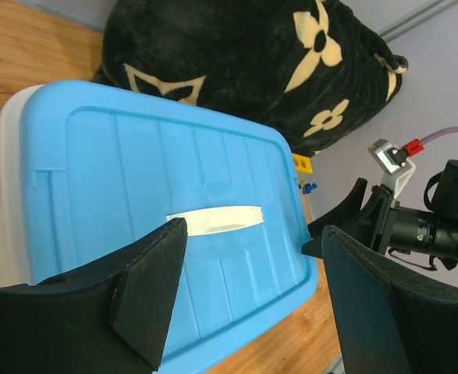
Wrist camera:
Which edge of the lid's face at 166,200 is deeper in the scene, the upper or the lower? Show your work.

Normal (right, down, forward): [0.70, -0.30, -0.65]
Result: upper

